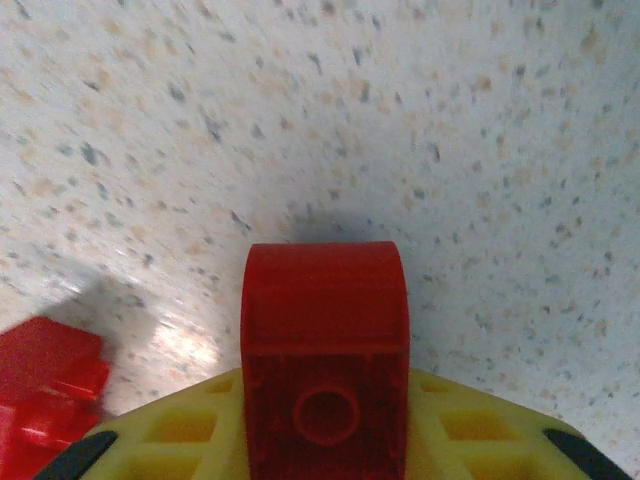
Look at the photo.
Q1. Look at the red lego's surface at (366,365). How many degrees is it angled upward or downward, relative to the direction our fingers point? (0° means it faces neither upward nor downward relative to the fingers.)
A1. 20 degrees up

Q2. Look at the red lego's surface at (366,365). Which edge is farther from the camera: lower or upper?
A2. lower

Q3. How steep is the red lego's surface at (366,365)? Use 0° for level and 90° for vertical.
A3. 5 degrees

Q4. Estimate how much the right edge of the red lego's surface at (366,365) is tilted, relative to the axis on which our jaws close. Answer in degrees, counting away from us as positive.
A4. 1

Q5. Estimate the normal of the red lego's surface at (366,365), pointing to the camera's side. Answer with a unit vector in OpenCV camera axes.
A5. x=0.00, y=0.09, z=-1.00

